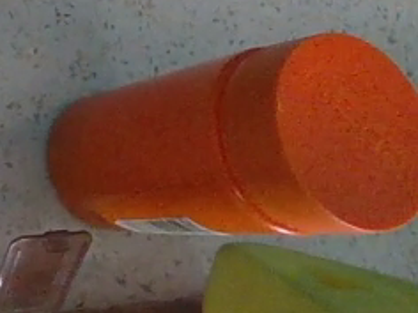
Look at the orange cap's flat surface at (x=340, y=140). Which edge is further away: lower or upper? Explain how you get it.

Normal (right, down, forward): (0.65, -0.10, -0.75)
Result: upper

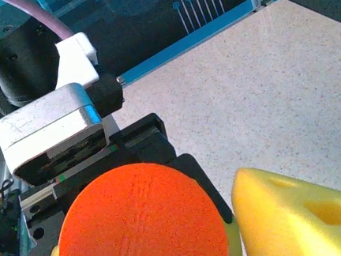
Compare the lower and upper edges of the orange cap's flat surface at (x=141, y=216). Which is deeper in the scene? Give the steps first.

Normal (right, down, forward): (-0.02, -0.60, -0.80)
Result: upper

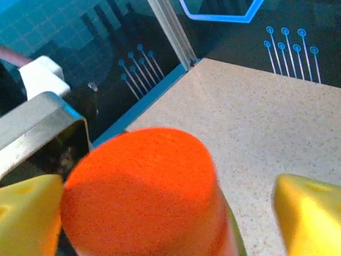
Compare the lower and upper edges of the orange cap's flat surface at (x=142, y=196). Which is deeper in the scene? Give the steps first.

Normal (right, down, forward): (-0.15, -0.71, -0.69)
Result: upper

